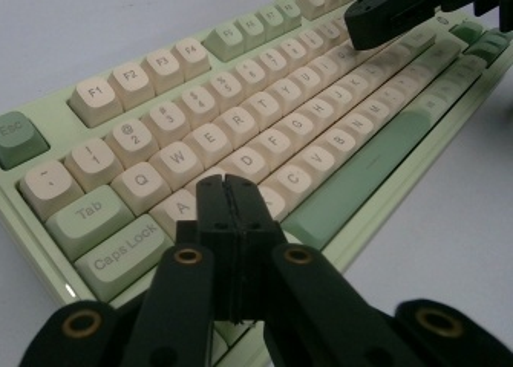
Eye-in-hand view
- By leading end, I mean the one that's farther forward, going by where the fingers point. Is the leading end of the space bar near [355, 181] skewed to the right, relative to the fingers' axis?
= Yes
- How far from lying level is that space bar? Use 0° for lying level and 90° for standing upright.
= 0 degrees
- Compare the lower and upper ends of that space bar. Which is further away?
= The upper end
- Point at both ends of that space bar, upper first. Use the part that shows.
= [423, 113] and [297, 240]
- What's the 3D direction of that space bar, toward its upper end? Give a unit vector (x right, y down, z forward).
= [0.63, -0.51, 0.59]
